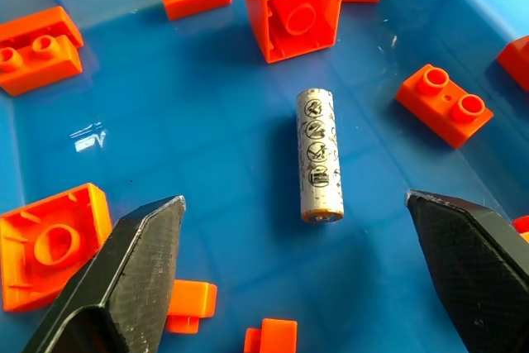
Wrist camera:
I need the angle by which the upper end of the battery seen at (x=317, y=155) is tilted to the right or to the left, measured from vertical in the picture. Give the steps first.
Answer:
Ends: upper (x=312, y=88); lower (x=322, y=221)
Result: 4° to the left
